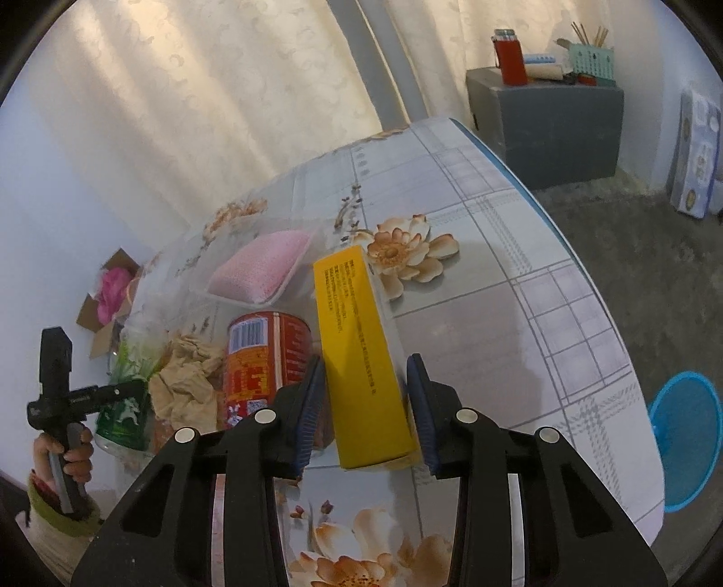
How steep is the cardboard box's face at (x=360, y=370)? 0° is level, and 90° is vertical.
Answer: 2°.
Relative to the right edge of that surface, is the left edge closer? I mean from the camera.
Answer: No.
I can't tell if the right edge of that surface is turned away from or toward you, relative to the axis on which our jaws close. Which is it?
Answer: Toward.
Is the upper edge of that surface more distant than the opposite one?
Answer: Yes.
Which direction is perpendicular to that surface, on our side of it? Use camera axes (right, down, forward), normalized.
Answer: x=-0.31, y=-0.58, z=-0.75
